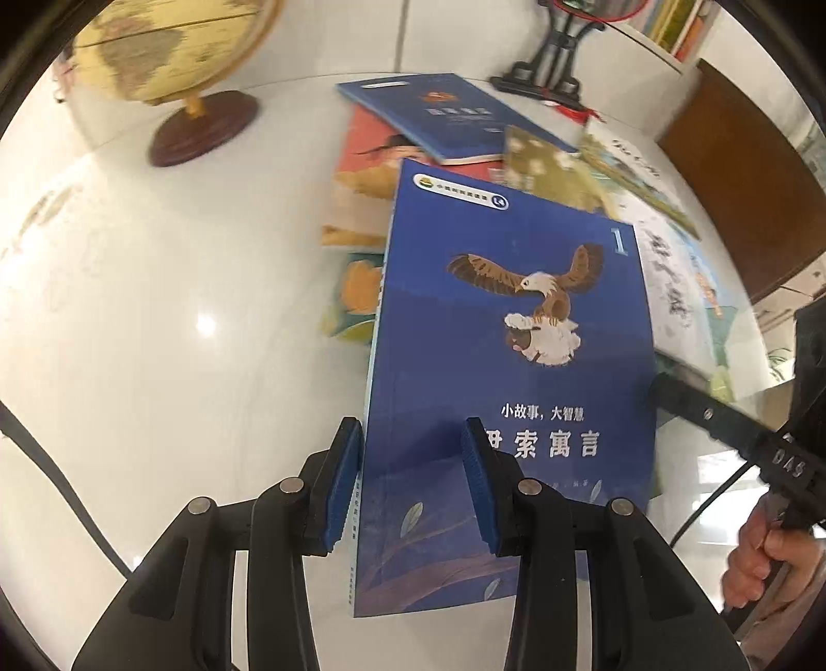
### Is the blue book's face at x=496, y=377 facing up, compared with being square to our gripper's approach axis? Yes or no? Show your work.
Normal (right, down, forward): (0.17, -0.31, -0.93)
Fingers: (-0.02, -0.24, 0.97)
Result: yes

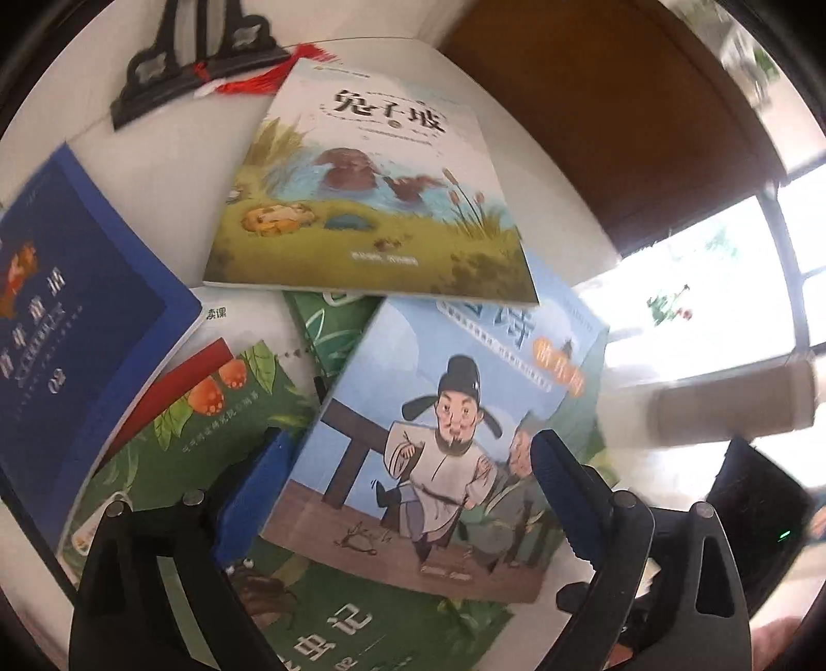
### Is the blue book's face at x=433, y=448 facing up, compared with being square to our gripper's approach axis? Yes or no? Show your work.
Normal (right, down, forward): (0.41, -0.24, -0.88)
Fingers: (-0.02, -0.23, 0.97)
Result: yes

